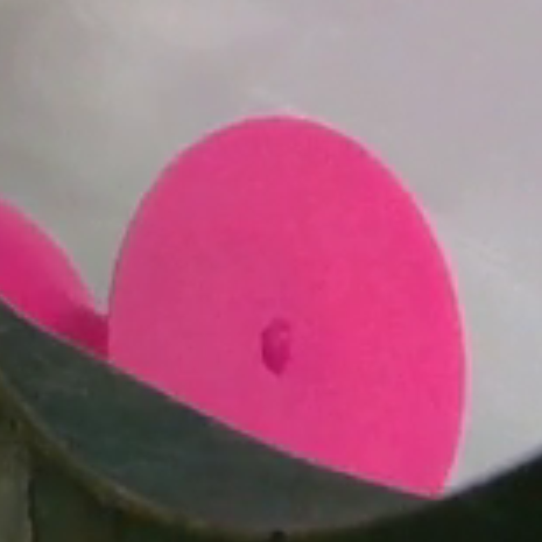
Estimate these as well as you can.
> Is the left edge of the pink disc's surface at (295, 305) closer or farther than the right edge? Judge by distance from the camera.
closer
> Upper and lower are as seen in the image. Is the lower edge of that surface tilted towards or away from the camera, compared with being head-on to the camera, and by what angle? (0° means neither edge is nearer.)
2 degrees towards the camera
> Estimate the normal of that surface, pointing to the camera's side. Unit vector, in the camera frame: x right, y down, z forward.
(0.71, -0.04, -0.70)
